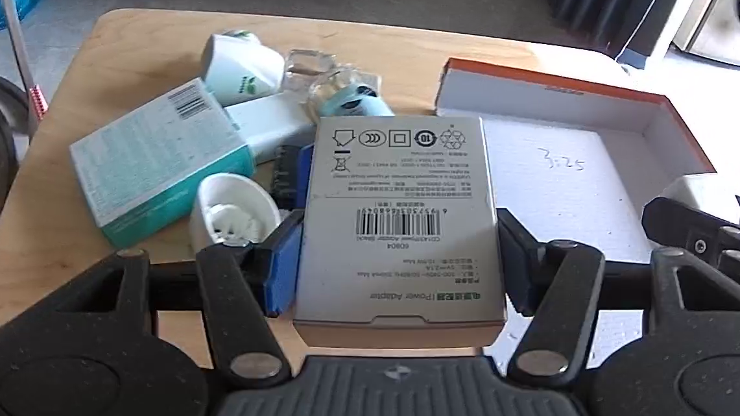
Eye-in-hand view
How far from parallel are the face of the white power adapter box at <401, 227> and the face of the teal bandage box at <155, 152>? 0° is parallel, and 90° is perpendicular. 9°
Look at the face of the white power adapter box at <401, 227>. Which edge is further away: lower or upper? Upper
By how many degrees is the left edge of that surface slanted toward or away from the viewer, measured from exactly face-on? 1° away
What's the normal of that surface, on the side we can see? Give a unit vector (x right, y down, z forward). x=-0.07, y=-0.46, z=-0.88
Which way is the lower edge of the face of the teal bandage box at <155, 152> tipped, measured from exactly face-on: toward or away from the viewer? Toward
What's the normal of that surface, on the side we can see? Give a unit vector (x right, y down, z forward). x=0.08, y=-0.46, z=-0.89
